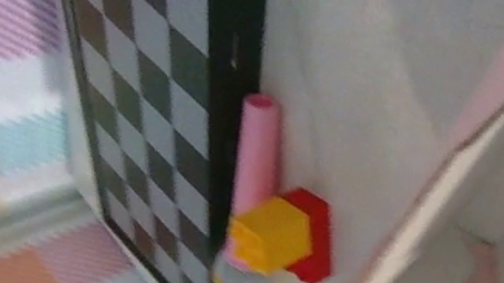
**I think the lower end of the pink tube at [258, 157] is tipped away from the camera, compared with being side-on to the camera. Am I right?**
Yes.

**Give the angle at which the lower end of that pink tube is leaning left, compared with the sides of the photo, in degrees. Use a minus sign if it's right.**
6

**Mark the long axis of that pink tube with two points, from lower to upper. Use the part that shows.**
[251, 218] and [265, 94]

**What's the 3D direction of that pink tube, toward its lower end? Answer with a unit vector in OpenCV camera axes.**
[-0.11, 0.88, 0.46]

